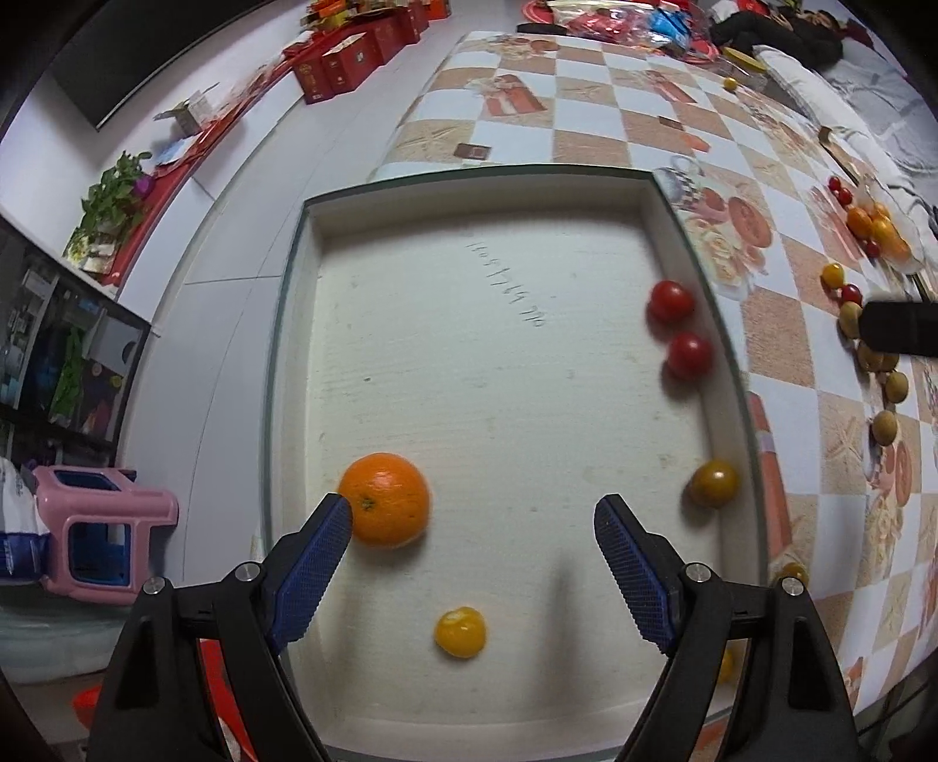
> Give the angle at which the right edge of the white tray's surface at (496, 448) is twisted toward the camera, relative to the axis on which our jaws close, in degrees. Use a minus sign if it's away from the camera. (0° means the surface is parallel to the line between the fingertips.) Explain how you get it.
Normal (right, down, forward): x=-0.08, y=-0.32, z=-0.94
Line between the fingertips: x=1.00, y=0.01, z=0.00
Result: 5
